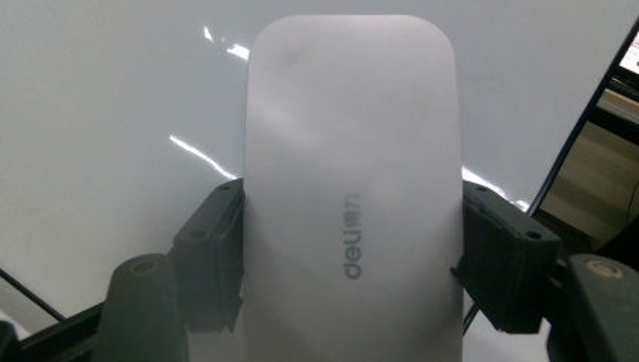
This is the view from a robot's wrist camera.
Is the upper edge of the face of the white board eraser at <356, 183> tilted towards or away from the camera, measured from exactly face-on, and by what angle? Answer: away by 6°
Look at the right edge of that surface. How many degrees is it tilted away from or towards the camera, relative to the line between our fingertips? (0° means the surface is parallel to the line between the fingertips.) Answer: towards by 1°
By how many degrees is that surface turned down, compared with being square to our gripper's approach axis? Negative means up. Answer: -24
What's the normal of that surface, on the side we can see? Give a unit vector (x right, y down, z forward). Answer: x=-0.01, y=-0.11, z=-0.99
